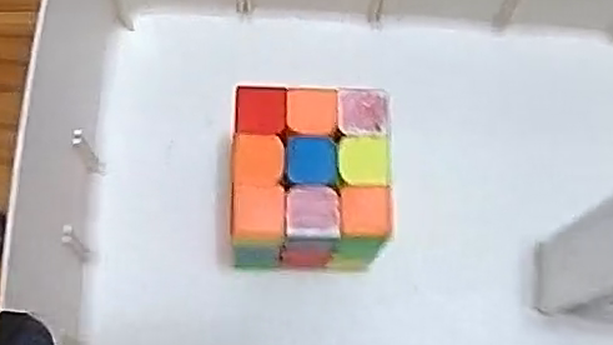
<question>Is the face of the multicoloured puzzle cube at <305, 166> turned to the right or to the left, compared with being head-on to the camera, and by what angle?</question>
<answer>right by 5 deg</answer>
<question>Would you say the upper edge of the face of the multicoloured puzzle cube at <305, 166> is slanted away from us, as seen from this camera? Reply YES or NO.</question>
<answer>YES</answer>
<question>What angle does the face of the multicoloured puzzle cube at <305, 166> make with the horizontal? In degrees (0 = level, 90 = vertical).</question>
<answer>1 deg</answer>
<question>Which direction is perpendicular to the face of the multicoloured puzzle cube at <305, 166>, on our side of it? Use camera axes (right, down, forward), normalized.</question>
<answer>x=0.08, y=-0.31, z=-0.95</answer>
